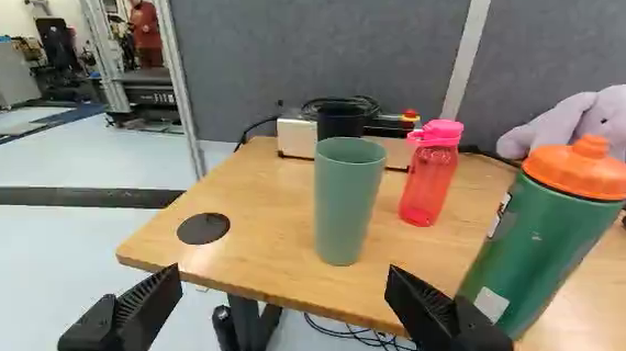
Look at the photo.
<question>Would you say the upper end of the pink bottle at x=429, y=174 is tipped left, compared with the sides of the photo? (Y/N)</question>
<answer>N</answer>
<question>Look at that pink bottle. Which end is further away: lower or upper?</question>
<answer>the lower end</answer>
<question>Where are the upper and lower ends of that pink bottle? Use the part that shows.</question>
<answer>x=444, y=119 and x=416, y=225</answer>
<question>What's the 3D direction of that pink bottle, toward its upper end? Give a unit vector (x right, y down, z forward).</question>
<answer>[0.00, -0.91, -0.42]</answer>
